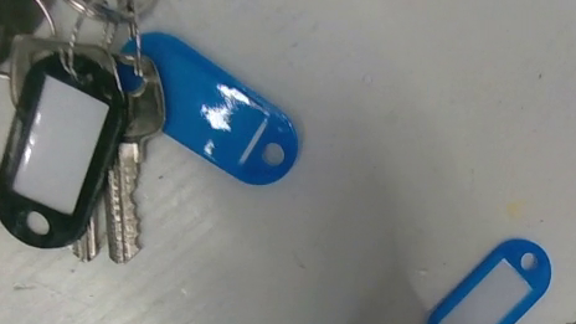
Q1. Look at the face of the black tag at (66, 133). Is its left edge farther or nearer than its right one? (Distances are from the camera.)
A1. Farther

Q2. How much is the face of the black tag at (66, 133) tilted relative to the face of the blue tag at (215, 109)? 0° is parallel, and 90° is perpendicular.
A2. 6 degrees

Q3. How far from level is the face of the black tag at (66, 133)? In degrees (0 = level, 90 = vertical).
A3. 7 degrees

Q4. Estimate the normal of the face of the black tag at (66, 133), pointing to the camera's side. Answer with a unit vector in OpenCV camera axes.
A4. (-0.08, -0.01, -1.00)

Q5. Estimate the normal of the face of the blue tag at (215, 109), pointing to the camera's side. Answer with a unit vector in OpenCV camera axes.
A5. (0.02, -0.05, -1.00)

